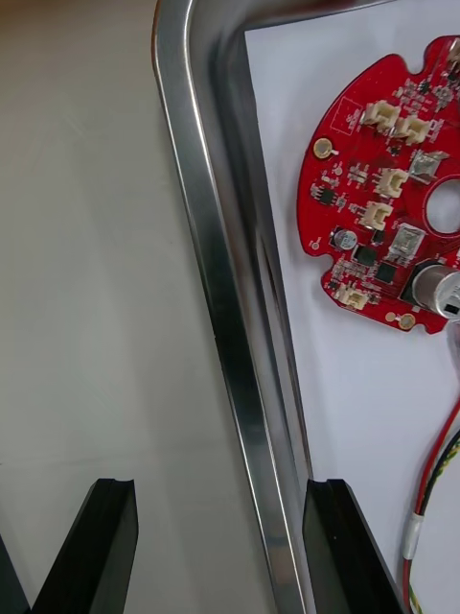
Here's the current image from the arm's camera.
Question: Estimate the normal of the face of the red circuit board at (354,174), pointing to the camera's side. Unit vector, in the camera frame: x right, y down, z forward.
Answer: (0.07, 0.28, -0.96)

